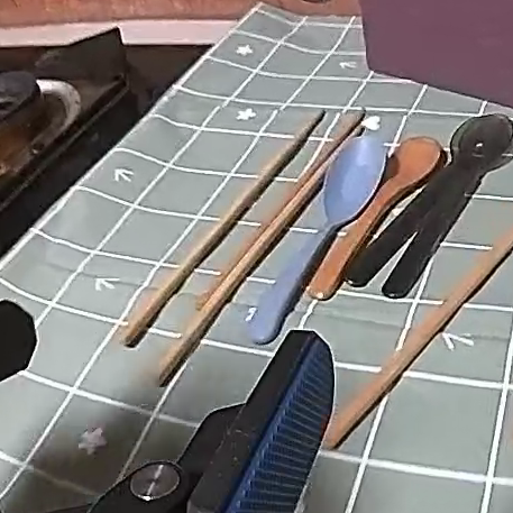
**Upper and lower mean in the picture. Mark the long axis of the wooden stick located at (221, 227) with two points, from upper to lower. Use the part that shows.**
(324, 113) and (124, 344)

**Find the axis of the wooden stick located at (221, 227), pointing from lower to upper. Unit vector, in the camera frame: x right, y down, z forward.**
[0.49, -0.62, 0.61]

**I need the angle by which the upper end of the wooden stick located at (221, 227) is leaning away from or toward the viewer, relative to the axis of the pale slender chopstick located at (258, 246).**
0°.

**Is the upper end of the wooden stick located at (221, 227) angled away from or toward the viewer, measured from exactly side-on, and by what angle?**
40° away from the viewer.

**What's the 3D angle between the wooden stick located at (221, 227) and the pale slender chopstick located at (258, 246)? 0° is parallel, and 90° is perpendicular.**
1°.

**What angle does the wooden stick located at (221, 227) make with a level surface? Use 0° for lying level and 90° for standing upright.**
0°.

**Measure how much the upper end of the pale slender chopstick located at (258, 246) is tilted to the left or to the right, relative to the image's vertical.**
37° to the right.

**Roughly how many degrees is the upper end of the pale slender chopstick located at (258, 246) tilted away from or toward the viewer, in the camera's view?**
41° away from the viewer.

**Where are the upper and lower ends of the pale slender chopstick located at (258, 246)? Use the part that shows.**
(364, 112) and (158, 384)

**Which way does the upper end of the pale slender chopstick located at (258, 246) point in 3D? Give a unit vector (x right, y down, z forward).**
[0.48, -0.63, 0.61]

